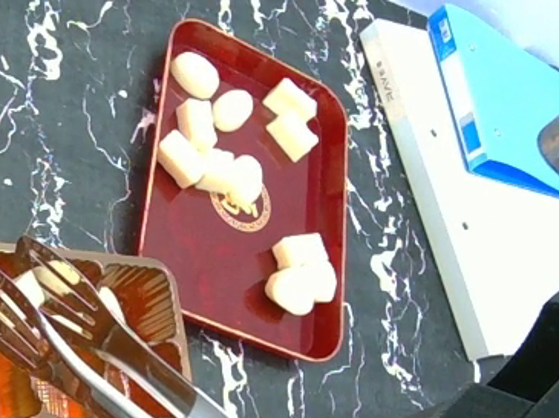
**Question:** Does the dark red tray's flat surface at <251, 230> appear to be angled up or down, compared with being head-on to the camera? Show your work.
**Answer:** Normal (right, down, forward): (0.65, -0.41, -0.63)
Result: up

